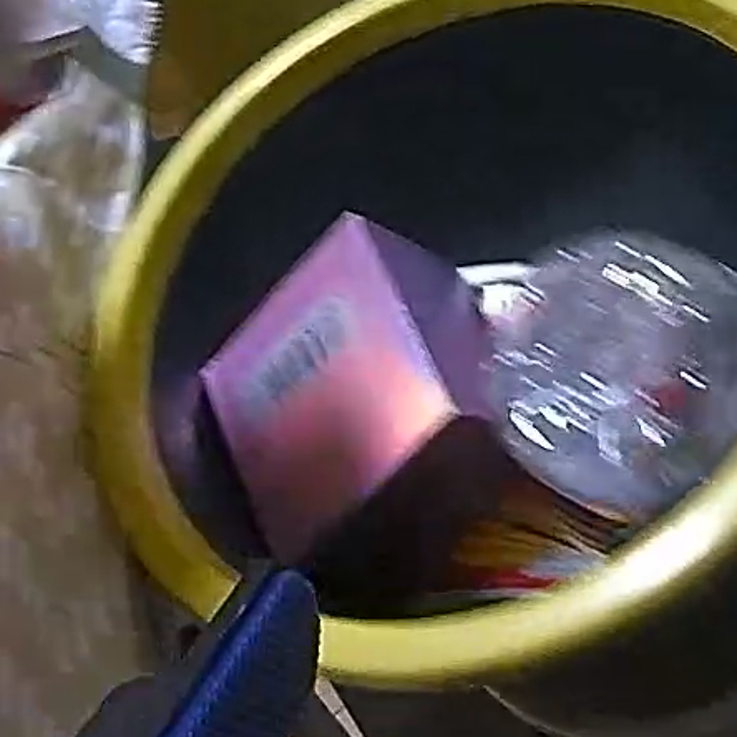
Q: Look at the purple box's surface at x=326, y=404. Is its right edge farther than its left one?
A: No.
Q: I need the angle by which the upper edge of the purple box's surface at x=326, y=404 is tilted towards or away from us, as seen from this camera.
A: Away by 14°.
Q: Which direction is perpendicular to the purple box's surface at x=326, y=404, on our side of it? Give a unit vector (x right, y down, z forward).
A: [-0.65, -0.21, -0.73]
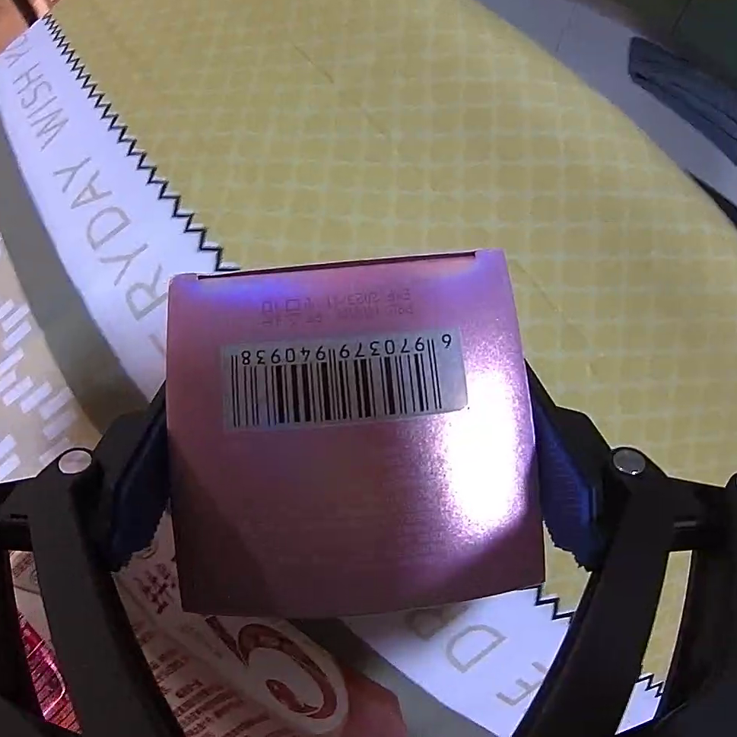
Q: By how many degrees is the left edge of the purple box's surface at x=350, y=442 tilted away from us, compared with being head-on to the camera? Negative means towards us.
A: -1
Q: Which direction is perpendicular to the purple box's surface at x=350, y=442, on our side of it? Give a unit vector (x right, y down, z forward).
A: [0.06, -0.16, -0.99]
